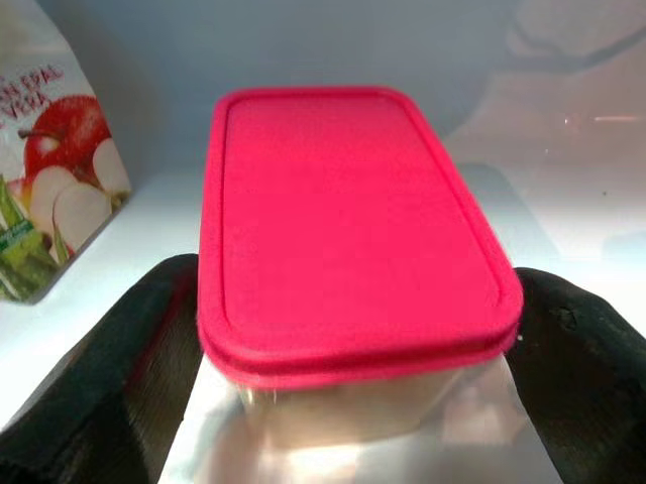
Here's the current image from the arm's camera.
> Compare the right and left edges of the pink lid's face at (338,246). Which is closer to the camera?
The left edge.
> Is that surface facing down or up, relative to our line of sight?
Up.
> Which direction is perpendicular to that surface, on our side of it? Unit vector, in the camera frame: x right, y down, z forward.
x=0.08, y=-0.68, z=-0.73
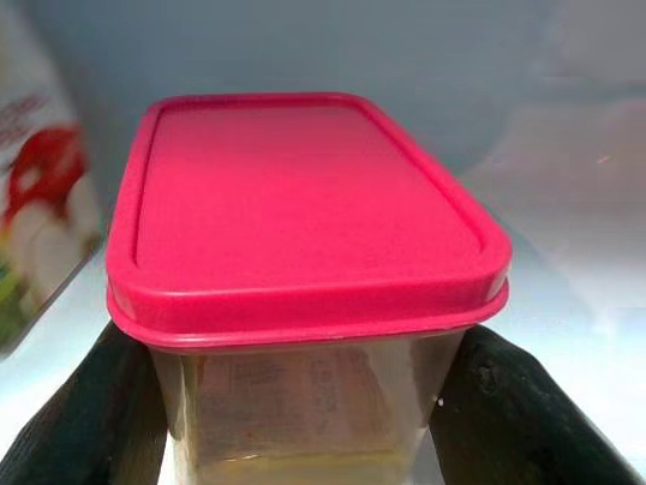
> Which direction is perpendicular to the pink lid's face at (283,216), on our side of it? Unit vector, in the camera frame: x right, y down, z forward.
x=0.07, y=-0.86, z=-0.51
